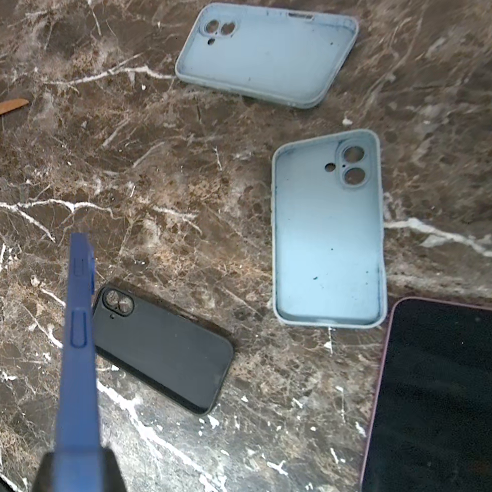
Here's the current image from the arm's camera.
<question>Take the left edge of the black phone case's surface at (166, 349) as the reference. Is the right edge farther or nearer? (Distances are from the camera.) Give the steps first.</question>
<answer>Normal (right, down, forward): (-0.11, -0.22, -0.97)
Result: nearer</answer>
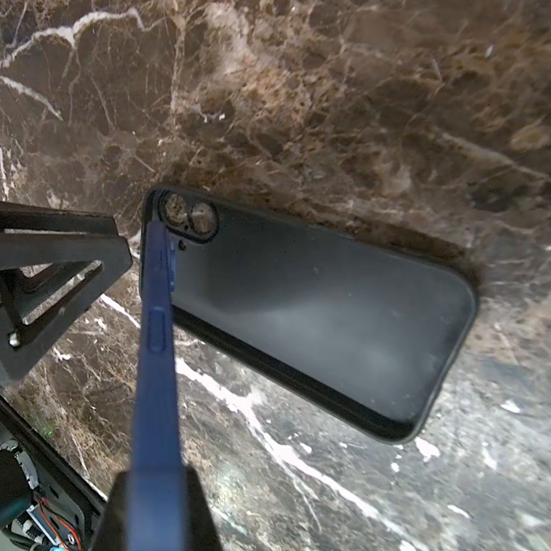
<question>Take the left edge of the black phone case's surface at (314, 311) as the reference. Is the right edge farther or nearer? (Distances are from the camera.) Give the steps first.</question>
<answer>Normal (right, down, forward): (-0.41, 0.23, -0.88)
Result: nearer</answer>
